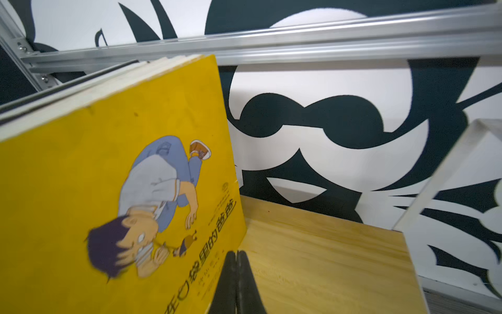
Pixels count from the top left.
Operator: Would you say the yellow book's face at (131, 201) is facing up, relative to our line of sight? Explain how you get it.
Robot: Normal (right, down, forward): [0.86, 0.19, -0.47]
Result: No.
